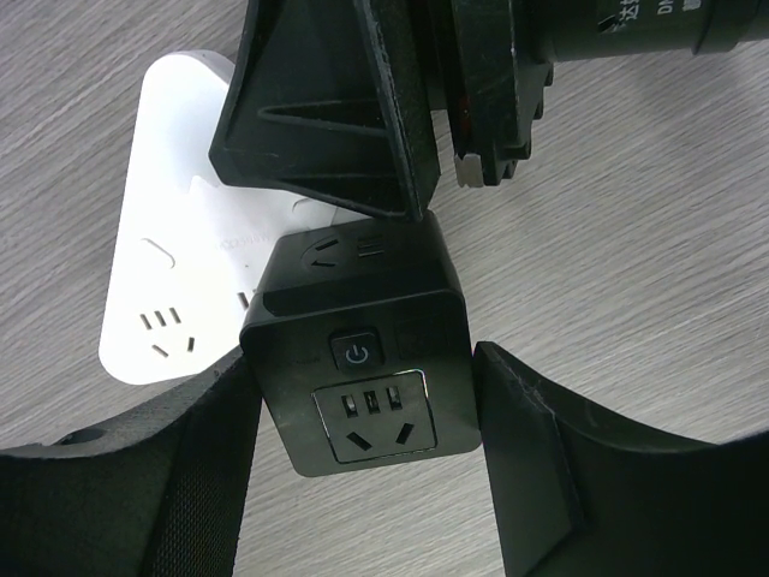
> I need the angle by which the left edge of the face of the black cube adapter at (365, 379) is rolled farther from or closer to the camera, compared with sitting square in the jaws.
0°
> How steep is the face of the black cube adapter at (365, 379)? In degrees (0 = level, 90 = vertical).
10°
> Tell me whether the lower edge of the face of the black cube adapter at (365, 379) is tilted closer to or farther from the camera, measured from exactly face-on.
farther
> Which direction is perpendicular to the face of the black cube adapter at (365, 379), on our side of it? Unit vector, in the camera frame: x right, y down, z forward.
[0.00, 0.43, -0.90]
